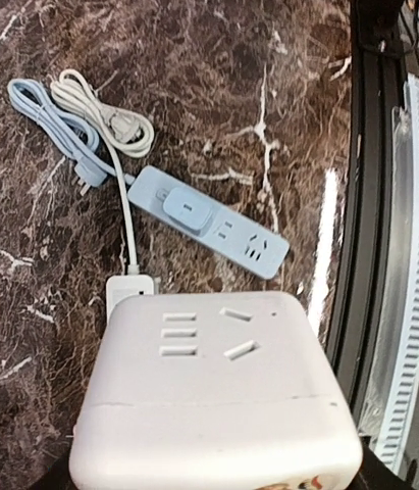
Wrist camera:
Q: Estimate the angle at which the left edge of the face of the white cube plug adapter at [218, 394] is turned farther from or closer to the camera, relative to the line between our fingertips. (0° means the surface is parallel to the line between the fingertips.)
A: 1 deg closer.
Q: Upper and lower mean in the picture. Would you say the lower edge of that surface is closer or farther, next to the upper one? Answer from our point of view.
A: Closer.
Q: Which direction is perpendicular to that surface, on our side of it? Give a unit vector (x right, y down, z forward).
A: x=-0.01, y=-0.91, z=-0.42
